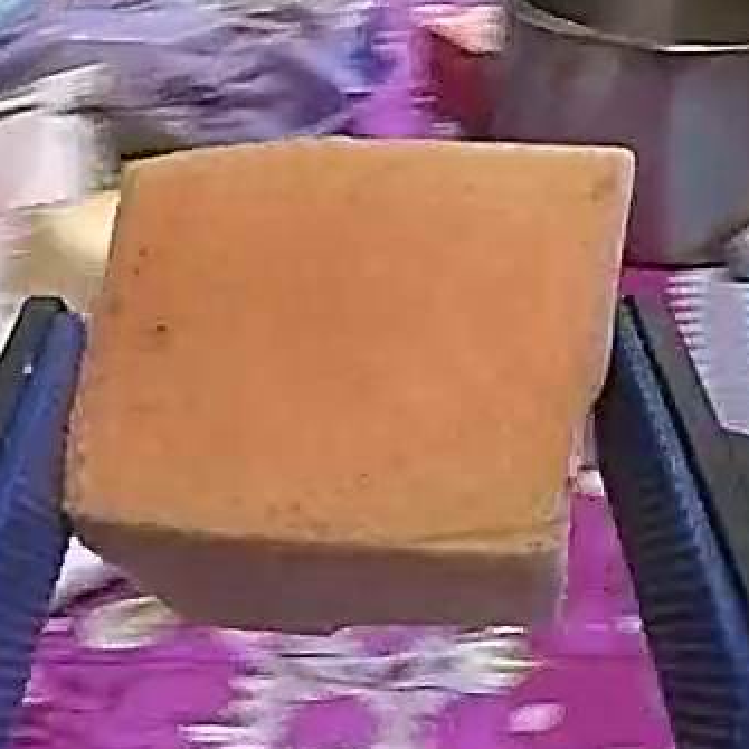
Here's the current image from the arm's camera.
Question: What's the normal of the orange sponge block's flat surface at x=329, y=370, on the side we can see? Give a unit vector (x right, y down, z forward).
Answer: (-0.10, -0.32, -0.94)

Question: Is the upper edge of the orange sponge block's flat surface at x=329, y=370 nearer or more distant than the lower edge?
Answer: more distant

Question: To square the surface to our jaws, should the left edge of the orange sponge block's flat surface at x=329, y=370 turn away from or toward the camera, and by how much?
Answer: turn it toward the camera by 7°

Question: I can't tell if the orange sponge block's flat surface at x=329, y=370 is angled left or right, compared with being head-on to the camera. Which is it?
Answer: left

